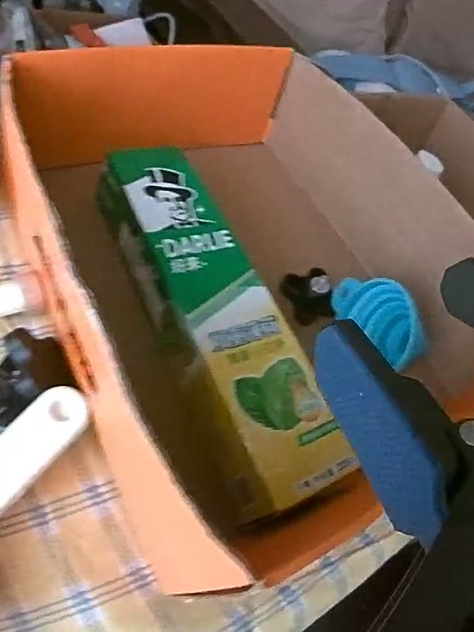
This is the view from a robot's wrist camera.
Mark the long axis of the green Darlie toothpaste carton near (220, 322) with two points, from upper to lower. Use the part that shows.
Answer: (127, 145) and (307, 498)
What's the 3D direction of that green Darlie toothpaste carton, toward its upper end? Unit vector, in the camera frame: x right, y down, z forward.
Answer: x=-0.45, y=-0.82, z=0.35
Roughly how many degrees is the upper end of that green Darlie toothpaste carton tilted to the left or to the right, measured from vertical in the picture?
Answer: 27° left
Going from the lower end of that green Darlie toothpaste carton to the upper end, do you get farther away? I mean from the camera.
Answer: Yep
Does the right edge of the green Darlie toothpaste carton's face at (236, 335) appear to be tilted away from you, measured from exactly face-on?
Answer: Yep
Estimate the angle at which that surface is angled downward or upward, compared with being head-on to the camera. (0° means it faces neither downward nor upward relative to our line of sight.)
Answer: 33° up
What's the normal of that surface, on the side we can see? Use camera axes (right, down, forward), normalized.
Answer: x=0.38, y=-0.53, z=-0.76
